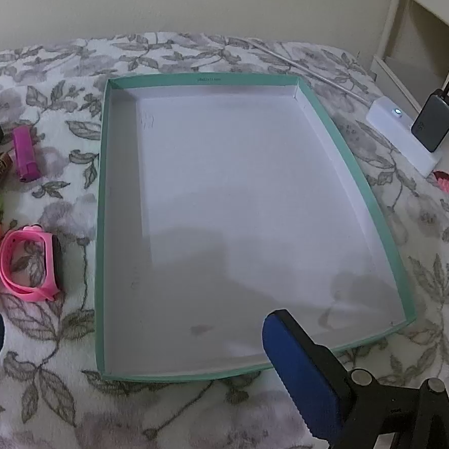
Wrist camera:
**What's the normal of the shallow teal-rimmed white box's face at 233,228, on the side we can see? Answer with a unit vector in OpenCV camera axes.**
x=0.16, y=-0.53, z=-0.84

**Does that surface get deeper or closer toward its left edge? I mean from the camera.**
closer

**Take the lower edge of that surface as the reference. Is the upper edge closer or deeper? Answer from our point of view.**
deeper

